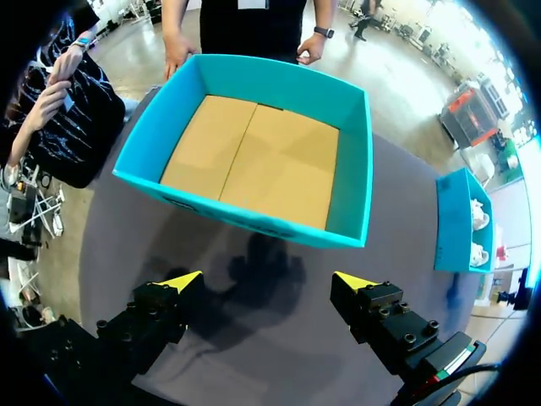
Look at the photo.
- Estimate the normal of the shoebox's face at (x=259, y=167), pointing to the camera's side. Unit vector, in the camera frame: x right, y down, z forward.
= x=0.08, y=-0.22, z=-0.97
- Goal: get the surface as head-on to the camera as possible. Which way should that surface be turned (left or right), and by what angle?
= turn it 1° left
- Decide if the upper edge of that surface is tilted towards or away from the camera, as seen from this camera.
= away
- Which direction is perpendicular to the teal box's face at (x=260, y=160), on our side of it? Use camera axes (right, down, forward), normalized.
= x=0.08, y=-0.22, z=-0.97
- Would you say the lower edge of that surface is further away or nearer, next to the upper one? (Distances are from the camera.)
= nearer
